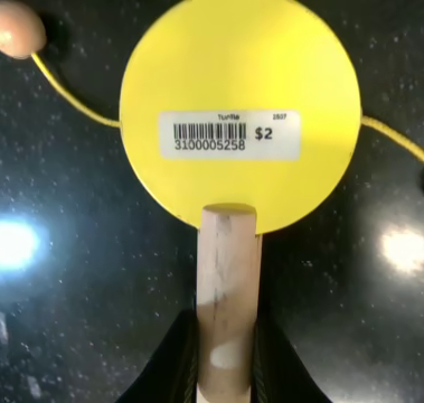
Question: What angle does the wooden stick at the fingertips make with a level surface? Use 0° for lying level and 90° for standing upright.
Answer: 7 degrees

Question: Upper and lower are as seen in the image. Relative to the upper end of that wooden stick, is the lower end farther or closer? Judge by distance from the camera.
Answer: Farther

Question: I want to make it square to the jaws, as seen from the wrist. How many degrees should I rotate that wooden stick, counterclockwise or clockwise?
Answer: 0 degrees

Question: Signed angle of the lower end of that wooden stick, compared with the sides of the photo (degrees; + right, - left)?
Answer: -2

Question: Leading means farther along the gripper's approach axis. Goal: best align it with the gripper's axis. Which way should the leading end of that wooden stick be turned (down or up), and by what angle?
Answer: Turn it 69 degrees down

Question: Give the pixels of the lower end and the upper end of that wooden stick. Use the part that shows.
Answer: (223, 402) and (228, 209)

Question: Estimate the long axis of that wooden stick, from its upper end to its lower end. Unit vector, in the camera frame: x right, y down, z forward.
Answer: [-0.02, 0.99, 0.13]

